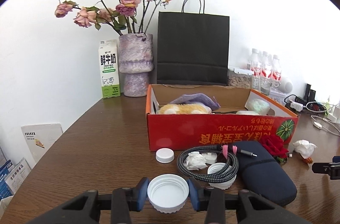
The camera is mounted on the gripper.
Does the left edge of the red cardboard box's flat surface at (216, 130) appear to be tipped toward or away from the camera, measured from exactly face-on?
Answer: Toward.
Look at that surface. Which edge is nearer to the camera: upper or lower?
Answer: Upper.
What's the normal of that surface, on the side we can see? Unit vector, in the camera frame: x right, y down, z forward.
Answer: x=0.09, y=0.42, z=-0.90
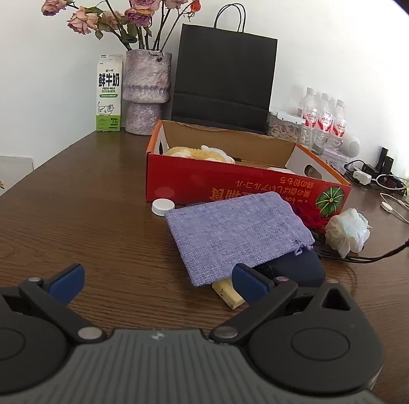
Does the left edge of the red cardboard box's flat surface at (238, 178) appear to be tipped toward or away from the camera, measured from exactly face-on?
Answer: Toward.
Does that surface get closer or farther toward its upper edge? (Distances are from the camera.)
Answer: Closer.
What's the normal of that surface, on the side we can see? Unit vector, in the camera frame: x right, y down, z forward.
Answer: x=0.08, y=0.55, z=-0.83
